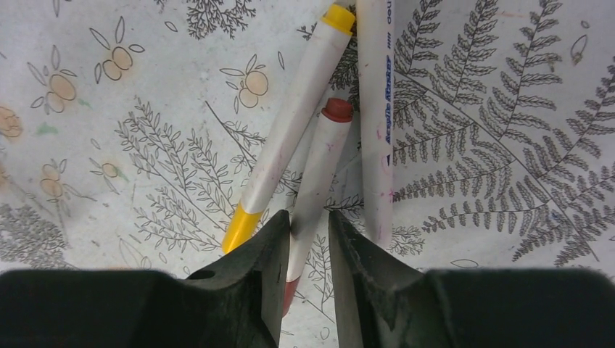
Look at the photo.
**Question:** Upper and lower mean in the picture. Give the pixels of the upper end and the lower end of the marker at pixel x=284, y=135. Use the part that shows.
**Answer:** x=343, y=7 and x=230, y=254

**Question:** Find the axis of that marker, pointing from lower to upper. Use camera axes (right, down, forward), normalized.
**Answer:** x=0.43, y=-0.81, z=-0.40

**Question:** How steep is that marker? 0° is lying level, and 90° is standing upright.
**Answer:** 2 degrees

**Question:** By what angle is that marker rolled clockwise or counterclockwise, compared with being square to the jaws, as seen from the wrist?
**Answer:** 28 degrees clockwise

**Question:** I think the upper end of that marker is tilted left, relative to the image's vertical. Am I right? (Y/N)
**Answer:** N

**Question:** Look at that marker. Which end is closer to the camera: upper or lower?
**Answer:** upper

